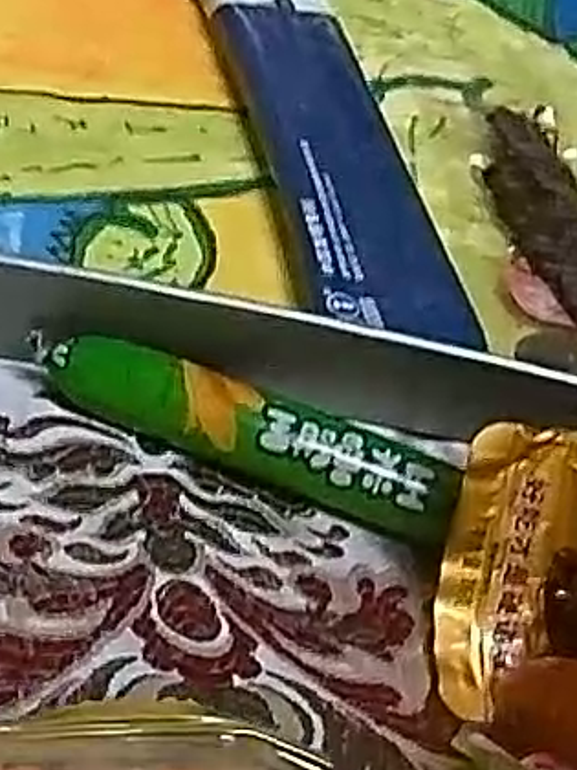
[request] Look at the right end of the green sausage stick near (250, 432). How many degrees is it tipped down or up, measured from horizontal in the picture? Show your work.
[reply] Ends: right (453, 513); left (44, 355)
Result: down by 21 deg
